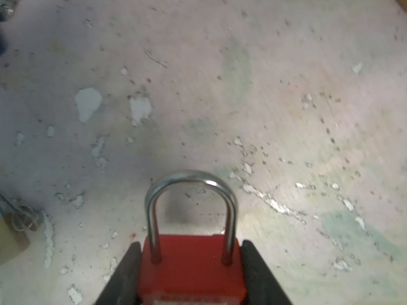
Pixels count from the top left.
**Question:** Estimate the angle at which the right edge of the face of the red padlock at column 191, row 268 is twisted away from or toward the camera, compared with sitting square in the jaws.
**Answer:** 1° toward the camera.

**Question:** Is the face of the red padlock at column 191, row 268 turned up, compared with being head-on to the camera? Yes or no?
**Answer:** Yes.

